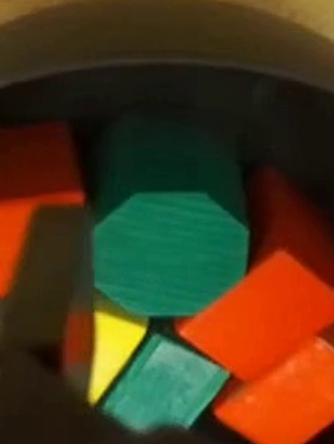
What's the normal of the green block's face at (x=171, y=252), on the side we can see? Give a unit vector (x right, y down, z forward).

x=0.04, y=0.60, z=-0.80

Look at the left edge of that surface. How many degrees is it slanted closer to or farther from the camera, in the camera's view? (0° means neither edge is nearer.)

closer to the camera by 3°

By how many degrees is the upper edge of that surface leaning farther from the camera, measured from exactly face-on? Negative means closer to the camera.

-38

